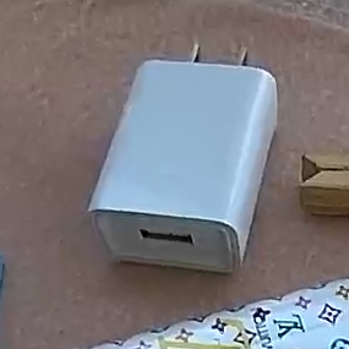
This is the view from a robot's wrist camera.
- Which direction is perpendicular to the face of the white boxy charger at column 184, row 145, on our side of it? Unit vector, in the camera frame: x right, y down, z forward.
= (-0.12, -0.58, -0.81)
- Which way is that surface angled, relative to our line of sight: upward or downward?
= Up
